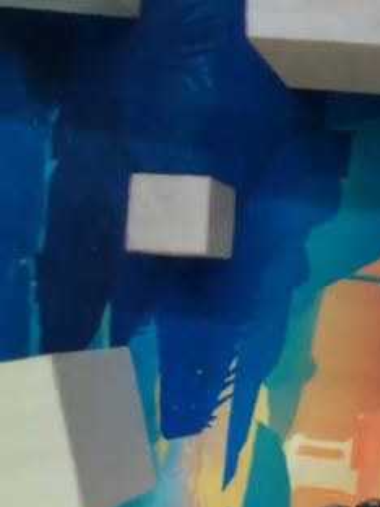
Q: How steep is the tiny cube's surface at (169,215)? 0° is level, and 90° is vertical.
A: 1 deg.
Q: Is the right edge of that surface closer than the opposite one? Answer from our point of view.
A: Yes.
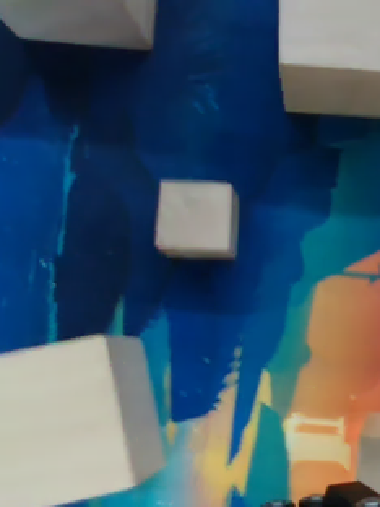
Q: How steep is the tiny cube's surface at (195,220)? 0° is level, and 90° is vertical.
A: 1 deg.
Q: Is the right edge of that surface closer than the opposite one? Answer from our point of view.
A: Yes.
